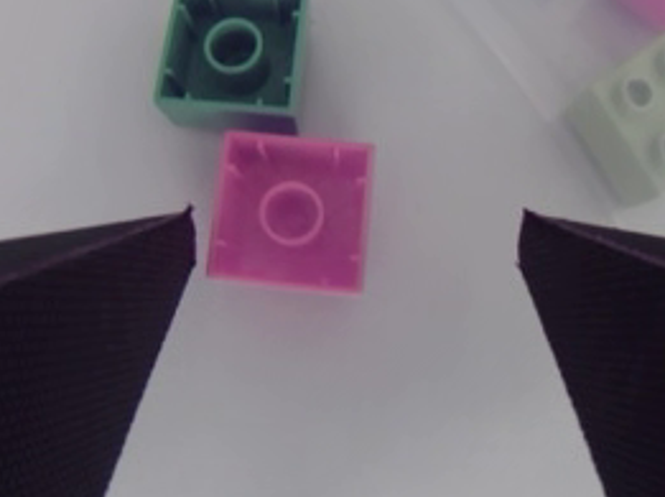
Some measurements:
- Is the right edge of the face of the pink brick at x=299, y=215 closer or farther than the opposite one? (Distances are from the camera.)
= Closer.
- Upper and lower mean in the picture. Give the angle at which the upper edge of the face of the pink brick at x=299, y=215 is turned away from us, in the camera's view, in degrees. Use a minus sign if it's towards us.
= 8
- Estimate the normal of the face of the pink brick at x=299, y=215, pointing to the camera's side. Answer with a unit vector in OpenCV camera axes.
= [-0.09, -0.07, -0.99]
